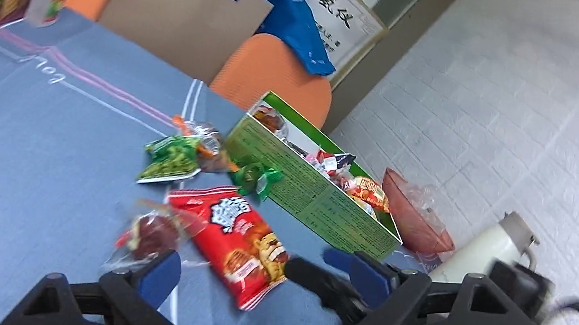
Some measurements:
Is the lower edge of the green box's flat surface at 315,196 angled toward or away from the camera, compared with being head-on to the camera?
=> away
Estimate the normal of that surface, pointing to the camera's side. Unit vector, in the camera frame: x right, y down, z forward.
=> (-0.10, 0.38, -0.92)
